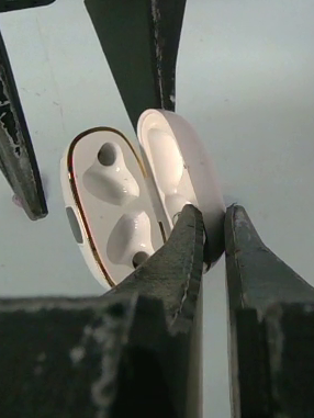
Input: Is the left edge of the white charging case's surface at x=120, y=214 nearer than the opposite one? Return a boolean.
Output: True
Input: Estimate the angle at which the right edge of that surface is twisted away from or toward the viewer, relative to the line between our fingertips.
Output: Away by 24 degrees
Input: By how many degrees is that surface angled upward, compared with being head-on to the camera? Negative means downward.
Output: 4
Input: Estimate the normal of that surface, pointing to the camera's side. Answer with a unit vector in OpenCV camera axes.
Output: [0.29, -0.08, -0.95]
